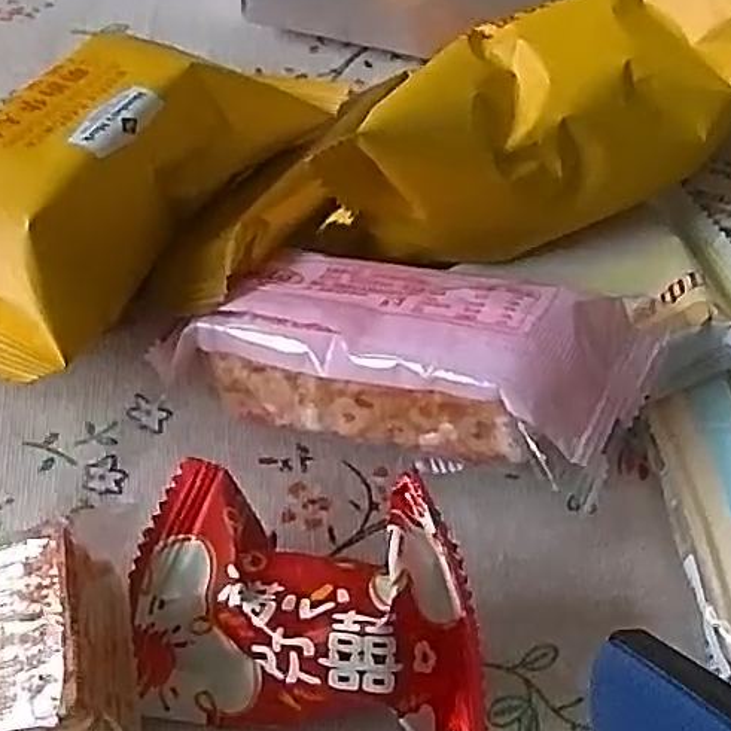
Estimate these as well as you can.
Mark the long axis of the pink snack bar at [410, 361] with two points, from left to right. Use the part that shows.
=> [163, 330] and [656, 394]
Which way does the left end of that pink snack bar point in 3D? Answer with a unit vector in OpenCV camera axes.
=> x=-0.91, y=-0.12, z=0.40
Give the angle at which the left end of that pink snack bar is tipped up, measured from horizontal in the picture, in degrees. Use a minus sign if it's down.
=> 7
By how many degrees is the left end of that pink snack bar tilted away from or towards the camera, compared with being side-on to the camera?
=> away by 22 deg
